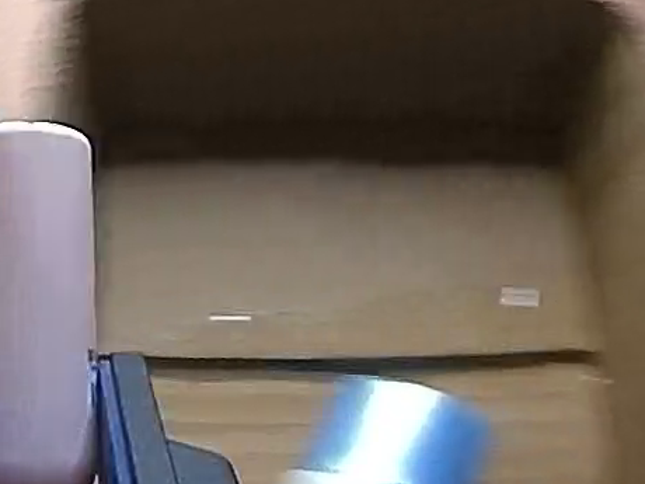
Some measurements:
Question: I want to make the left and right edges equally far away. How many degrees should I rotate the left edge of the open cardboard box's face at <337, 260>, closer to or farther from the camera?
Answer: turn it farther from the camera by 9 degrees

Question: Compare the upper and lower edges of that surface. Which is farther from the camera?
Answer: upper

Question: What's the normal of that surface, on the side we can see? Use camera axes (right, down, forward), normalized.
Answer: (0.13, -0.44, -0.89)

